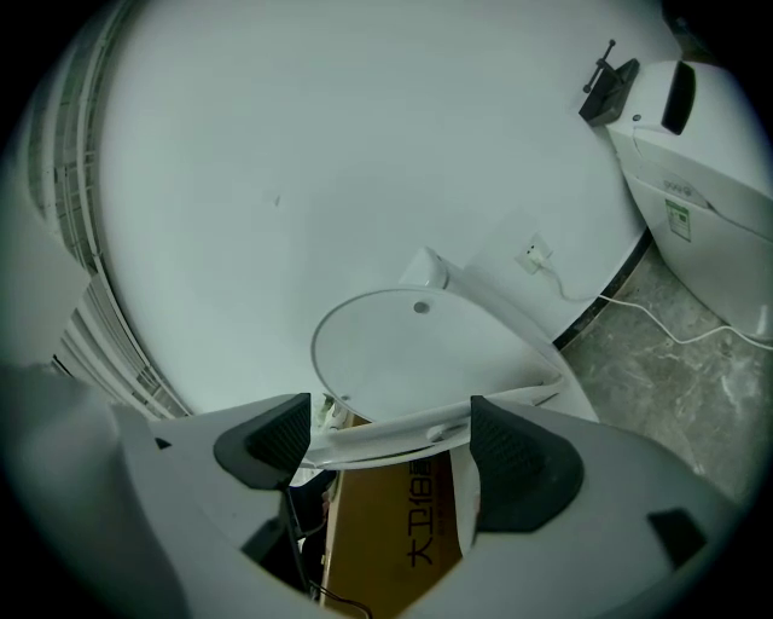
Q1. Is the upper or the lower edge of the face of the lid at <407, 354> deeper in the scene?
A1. the lower edge

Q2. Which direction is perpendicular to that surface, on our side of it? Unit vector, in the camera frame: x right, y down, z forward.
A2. x=-0.19, y=0.52, z=-0.83

